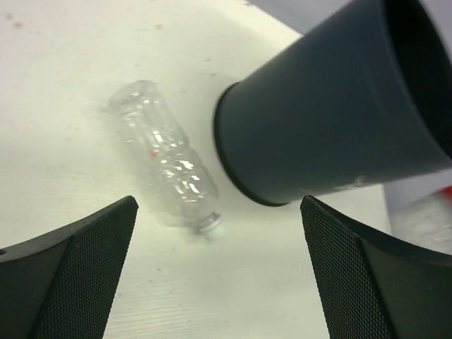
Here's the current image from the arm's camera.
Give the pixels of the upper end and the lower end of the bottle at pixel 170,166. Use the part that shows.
122,88 and 216,239
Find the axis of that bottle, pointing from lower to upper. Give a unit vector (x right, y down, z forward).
(-0.51, -0.85, -0.08)
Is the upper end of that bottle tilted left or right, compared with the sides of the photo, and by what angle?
32 deg left
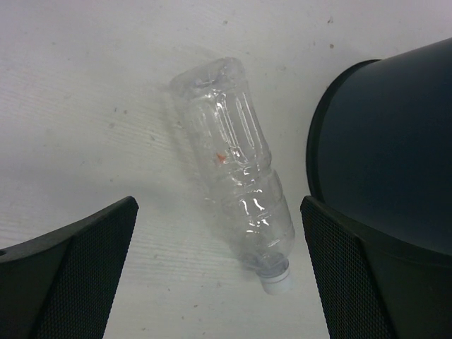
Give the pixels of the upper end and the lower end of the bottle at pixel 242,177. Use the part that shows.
205,63 and 278,293
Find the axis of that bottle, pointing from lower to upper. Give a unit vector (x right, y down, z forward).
(-0.30, -0.92, -0.25)
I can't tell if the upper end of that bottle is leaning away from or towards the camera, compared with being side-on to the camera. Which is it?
towards the camera
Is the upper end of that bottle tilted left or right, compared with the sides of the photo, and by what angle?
18 deg left
